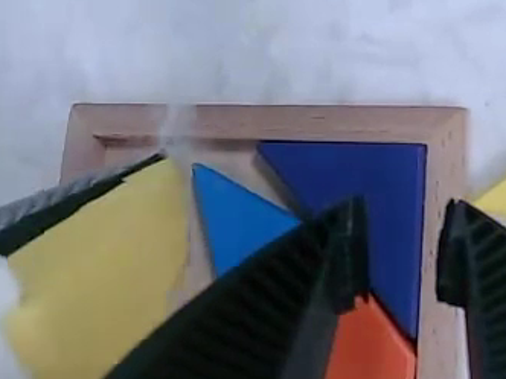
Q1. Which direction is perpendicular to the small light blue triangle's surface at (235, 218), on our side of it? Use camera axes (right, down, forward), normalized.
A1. x=-0.38, y=-0.08, z=-0.92

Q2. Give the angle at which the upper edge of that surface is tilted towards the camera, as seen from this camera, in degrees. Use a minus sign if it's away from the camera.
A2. -3

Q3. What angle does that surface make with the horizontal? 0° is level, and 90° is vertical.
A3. 4 degrees

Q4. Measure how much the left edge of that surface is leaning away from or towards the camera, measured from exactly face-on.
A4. 24 degrees away from the camera

